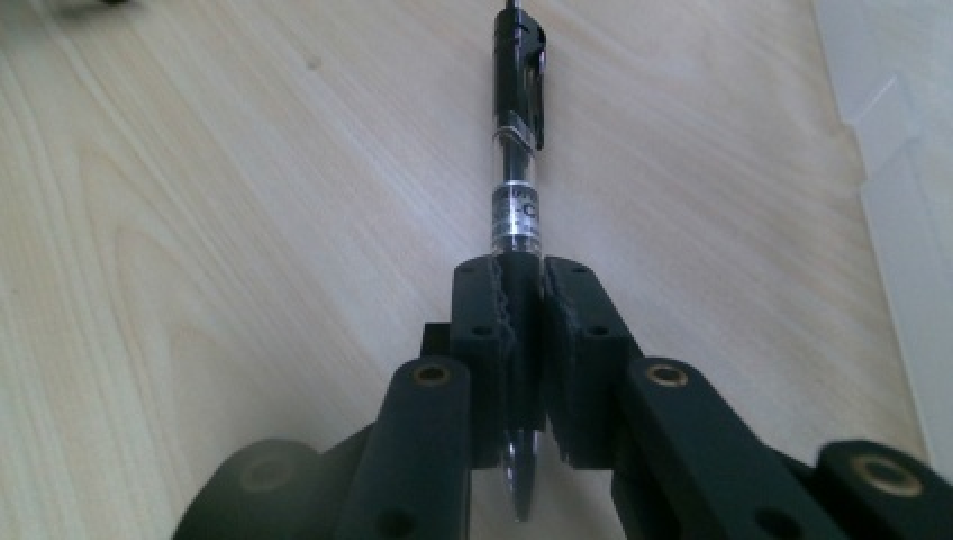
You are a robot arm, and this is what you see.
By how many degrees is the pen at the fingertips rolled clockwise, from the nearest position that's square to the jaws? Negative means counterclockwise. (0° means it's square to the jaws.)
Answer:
0
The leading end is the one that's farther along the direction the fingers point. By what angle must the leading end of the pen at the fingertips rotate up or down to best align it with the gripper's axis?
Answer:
Turn it down by 49 degrees
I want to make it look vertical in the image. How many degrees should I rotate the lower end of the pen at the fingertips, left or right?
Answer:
Turn it left by 2 degrees
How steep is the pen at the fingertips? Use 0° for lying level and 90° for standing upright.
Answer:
3 degrees
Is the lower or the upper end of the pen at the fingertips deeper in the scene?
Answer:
The upper end
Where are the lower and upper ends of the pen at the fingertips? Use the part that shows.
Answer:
x=529, y=521 and x=512, y=1
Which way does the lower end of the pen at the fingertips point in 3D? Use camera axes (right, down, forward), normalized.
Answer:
[-0.01, 0.92, -0.39]
